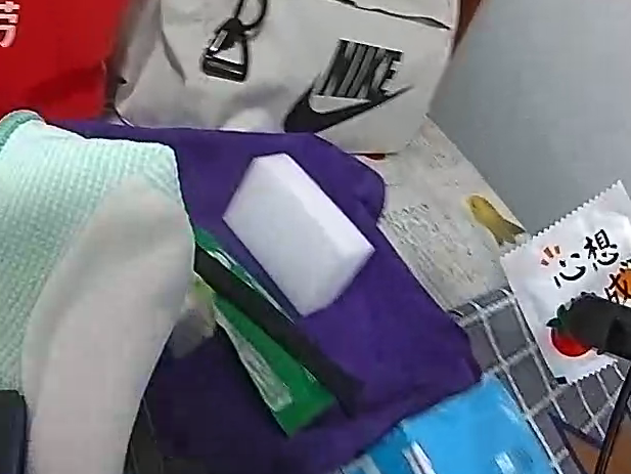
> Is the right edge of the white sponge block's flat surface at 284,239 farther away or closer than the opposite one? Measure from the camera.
Closer
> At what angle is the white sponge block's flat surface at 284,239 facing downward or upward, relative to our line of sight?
12 degrees down
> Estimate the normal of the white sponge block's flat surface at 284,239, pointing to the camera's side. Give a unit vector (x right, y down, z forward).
x=-0.56, y=0.17, z=-0.81
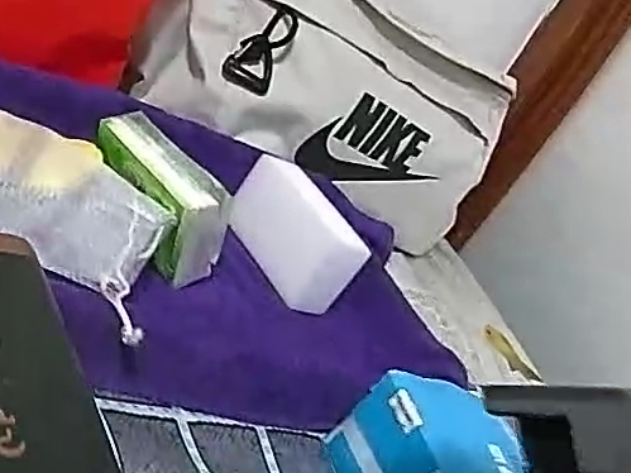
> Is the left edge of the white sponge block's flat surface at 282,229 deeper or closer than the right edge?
Deeper
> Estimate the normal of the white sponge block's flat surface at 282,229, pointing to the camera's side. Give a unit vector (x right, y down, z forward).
x=-0.56, y=-0.19, z=-0.81
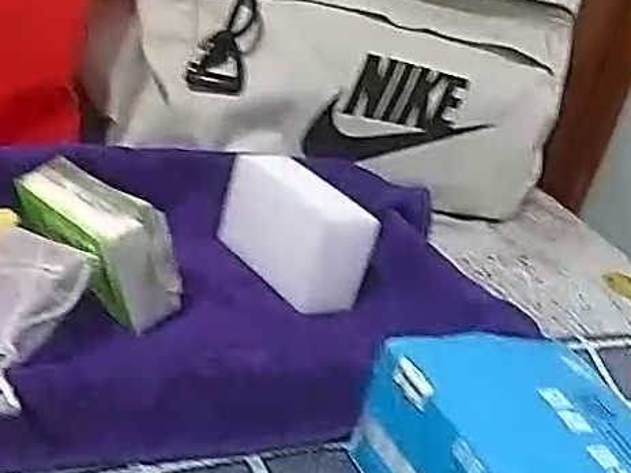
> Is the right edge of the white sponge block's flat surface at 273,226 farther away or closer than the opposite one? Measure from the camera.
Closer
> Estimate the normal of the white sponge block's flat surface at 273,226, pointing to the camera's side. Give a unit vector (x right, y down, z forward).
x=-0.75, y=-0.01, z=-0.66
